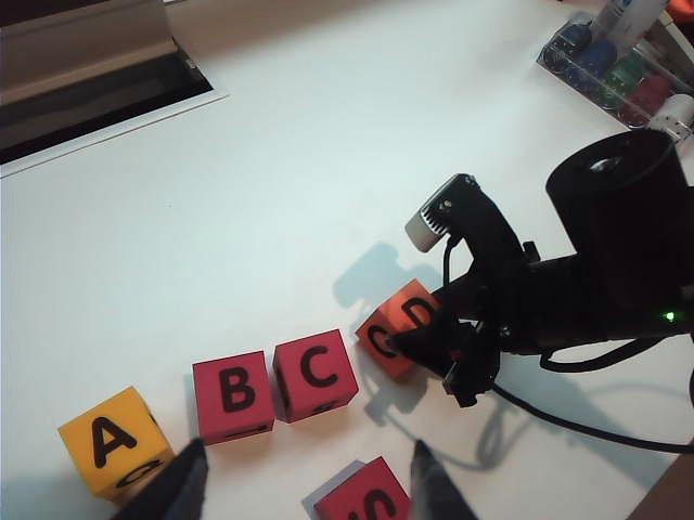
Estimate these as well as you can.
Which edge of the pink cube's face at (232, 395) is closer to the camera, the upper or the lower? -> Lower.
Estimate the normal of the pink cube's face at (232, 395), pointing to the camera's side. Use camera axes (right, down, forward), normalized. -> (0.17, -0.45, -0.88)
